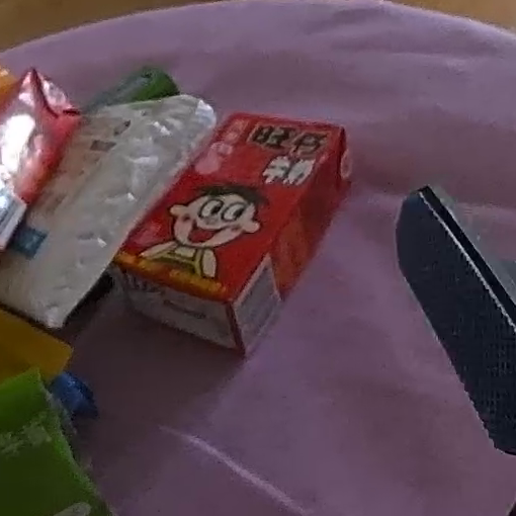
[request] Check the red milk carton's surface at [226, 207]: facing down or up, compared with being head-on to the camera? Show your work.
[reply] Normal (right, down, forward): [-0.10, -0.59, -0.80]
Result: Up
